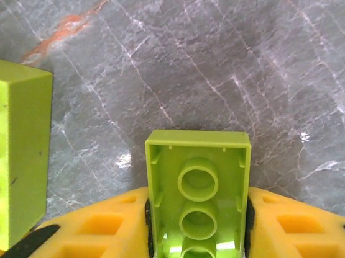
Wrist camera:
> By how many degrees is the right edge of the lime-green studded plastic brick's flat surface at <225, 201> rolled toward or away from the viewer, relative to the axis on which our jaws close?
Toward the viewer by 5°.
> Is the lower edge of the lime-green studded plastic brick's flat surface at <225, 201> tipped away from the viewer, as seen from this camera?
Yes.
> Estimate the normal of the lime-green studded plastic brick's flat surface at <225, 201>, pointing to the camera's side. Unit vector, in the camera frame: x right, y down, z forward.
x=-0.19, y=0.36, z=-0.91
